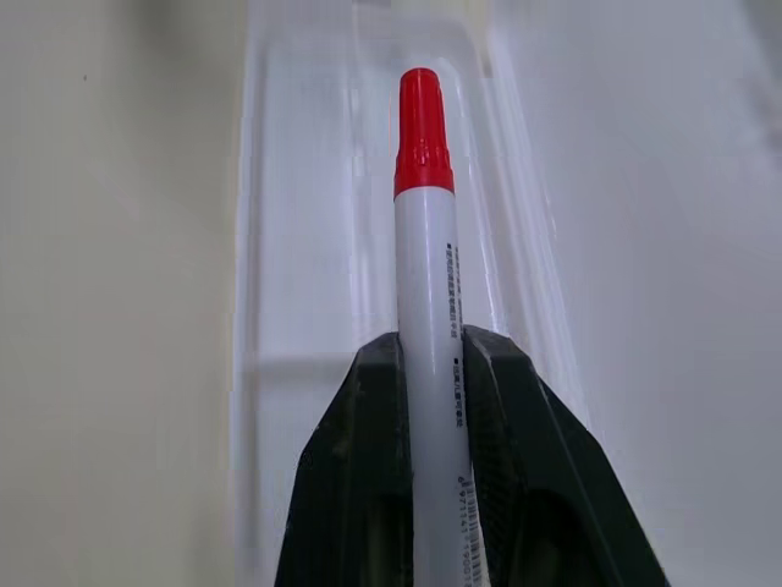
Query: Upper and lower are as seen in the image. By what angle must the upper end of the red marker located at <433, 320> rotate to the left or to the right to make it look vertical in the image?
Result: Turn it to the right by 3°.
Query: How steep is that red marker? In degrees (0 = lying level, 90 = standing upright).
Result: 1°.
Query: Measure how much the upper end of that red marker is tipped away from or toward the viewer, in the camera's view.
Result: Away from the viewer by 21°.
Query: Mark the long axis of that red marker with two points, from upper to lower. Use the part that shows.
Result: <417, 68> and <448, 586>
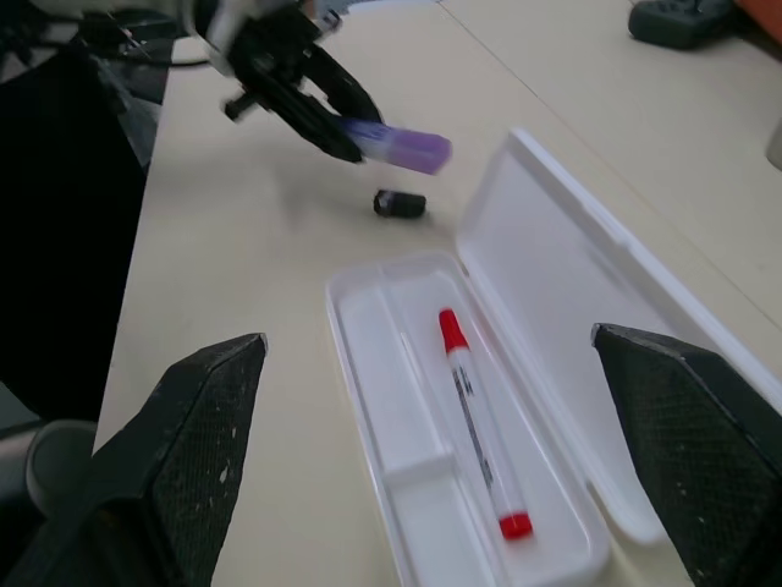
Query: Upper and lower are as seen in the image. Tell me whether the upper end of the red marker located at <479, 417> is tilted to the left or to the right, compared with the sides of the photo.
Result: To the left.
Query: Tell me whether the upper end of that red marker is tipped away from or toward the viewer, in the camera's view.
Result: Away from the viewer.
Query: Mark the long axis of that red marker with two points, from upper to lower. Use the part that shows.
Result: <444, 309> and <518, 539>
